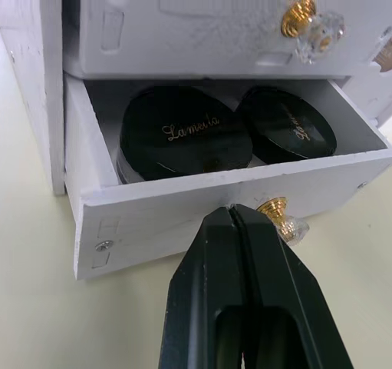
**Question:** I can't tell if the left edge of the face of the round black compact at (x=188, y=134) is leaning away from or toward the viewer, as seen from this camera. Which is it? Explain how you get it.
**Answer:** Normal (right, down, forward): x=0.28, y=-0.50, z=-0.82
Result: toward

